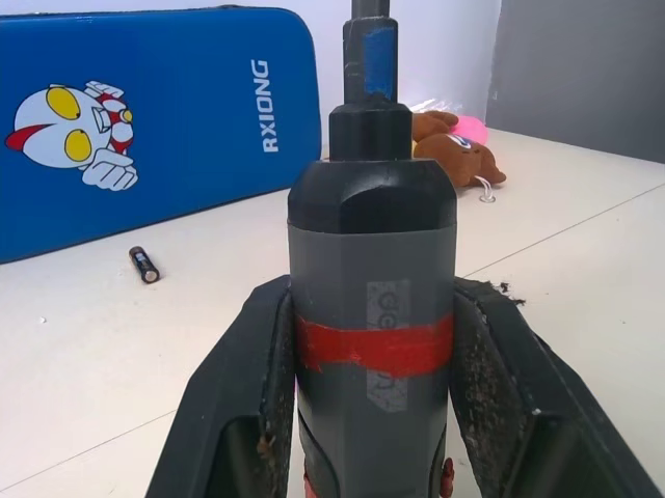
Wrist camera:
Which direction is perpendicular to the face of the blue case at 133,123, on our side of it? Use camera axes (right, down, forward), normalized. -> (0.57, 0.39, -0.72)
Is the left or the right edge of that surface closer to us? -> The left edge
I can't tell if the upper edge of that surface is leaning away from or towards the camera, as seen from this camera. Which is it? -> Towards the camera
